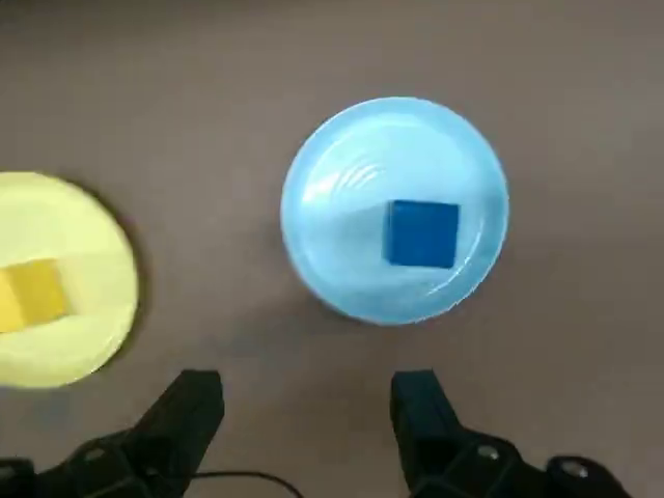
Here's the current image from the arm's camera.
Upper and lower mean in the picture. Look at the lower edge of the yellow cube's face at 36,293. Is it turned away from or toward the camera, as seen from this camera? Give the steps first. Normal (right, down, forward): [0.97, -0.24, -0.09]
Result: toward the camera
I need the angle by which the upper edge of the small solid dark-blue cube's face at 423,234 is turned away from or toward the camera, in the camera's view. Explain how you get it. Normal (right, down, forward): [-0.01, 0.12, -0.99]
Result: toward the camera by 5°
